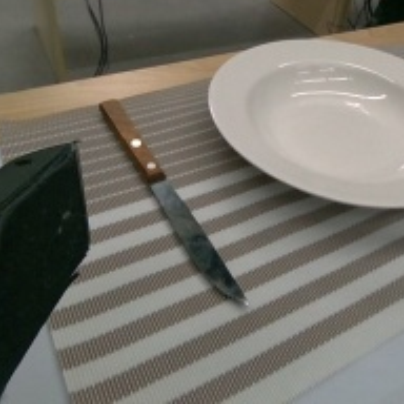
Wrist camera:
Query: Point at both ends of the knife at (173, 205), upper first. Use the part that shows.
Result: (106, 101) and (239, 309)
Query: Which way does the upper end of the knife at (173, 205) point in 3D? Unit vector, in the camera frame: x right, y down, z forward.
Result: (-0.47, -0.67, 0.57)
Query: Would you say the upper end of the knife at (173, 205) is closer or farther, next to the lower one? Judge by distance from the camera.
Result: Farther
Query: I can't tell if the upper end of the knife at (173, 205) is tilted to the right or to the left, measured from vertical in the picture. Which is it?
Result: To the left
